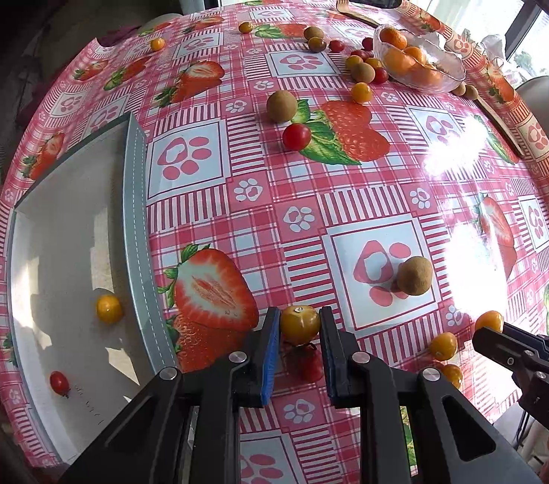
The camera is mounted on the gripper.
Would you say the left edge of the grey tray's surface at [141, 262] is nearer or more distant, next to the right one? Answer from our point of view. nearer
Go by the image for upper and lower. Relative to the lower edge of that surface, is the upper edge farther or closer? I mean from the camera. farther
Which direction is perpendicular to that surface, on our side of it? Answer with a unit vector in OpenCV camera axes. [0.95, -0.28, 0.12]
